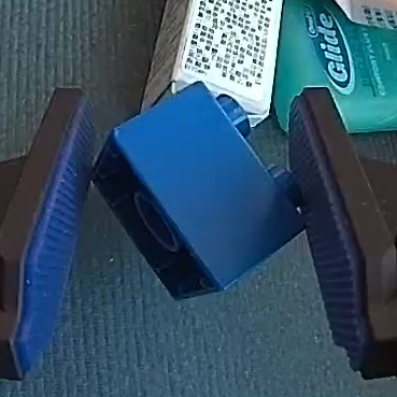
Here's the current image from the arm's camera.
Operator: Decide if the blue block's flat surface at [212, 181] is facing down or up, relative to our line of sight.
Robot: Up.
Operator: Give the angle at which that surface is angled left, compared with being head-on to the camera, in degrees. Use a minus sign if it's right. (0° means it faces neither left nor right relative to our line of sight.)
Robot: -12
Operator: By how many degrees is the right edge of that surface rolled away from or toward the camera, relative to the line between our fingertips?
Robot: Away by 9 degrees.
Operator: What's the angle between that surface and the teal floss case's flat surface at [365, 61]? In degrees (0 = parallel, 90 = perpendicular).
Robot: 14 degrees.
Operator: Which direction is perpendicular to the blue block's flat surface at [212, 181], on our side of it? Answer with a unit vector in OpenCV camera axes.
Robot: (0.18, -0.25, -0.95)
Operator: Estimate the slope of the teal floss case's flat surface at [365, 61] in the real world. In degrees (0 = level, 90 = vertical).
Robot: 1 degree.
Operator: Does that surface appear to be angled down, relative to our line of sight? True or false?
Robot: False.
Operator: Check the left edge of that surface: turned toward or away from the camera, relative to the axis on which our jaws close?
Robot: Toward.
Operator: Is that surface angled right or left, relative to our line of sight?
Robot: Right.
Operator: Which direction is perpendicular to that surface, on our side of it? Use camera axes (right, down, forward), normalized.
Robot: (0.42, -0.28, -0.87)
